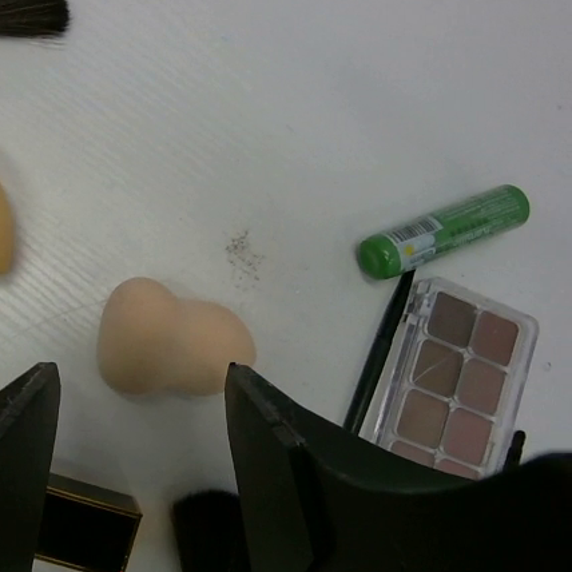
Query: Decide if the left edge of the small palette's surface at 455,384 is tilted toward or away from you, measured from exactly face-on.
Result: Toward.
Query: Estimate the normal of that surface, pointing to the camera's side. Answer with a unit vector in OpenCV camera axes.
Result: [0.38, -0.11, -0.92]
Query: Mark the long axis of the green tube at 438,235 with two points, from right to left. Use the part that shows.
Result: 526,197 and 361,267
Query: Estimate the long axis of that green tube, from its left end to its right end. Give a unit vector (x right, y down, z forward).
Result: [0.84, -0.36, 0.40]
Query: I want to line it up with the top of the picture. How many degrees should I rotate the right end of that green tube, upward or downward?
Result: Turn it 23 degrees down.
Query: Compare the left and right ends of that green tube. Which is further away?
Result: Right.
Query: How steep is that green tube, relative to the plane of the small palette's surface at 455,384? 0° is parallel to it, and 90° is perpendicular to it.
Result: 0 degrees.
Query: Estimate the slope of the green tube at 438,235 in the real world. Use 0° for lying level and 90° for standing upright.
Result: 1 degree.
